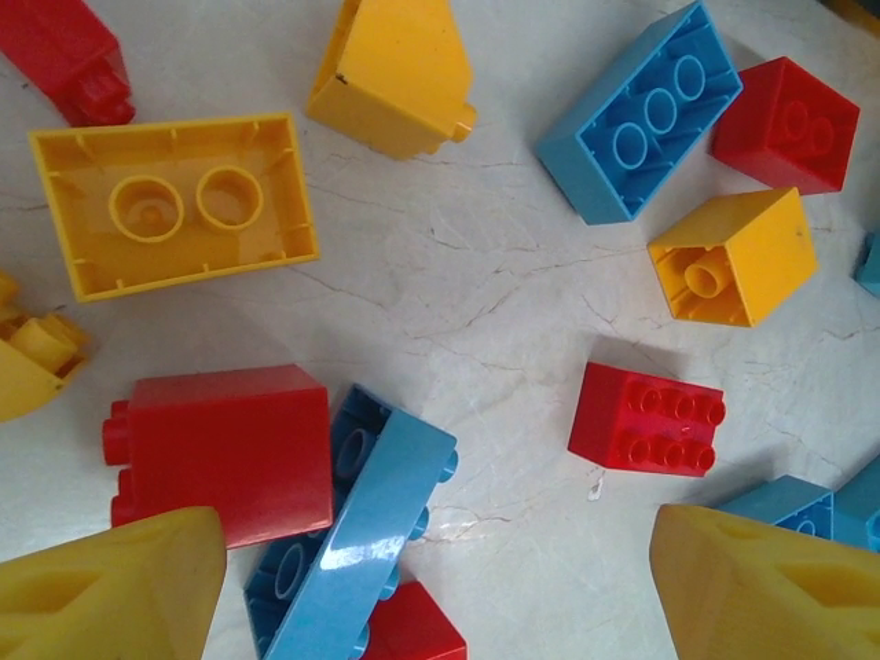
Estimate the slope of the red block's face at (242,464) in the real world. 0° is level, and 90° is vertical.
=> 1 deg.
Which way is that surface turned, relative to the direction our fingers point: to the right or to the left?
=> Right.
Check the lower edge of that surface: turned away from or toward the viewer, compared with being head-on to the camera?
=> Away.
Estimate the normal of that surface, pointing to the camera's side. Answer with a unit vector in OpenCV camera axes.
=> [0.43, 0.10, -0.90]
